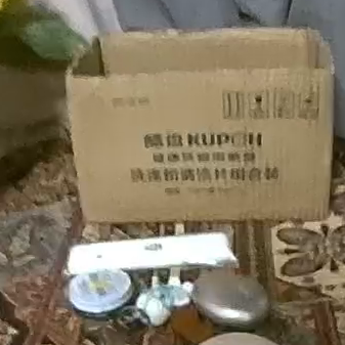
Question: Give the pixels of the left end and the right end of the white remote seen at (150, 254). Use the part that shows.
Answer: (66, 260) and (235, 247)

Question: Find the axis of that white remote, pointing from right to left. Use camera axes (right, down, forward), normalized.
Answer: x=-1.00, y=0.07, z=-0.01

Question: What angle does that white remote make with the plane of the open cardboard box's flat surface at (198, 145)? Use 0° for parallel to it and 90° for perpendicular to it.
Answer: 8 degrees

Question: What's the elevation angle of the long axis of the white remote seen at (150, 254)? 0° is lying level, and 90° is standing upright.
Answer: 0 degrees

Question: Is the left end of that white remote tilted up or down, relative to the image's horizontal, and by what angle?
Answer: Down by 5 degrees

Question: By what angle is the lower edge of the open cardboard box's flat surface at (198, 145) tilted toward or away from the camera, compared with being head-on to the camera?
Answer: Away by 26 degrees

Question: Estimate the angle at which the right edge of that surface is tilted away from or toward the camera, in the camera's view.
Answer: Toward by 4 degrees

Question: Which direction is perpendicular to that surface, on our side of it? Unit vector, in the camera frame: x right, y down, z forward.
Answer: x=-0.10, y=0.47, z=-0.88

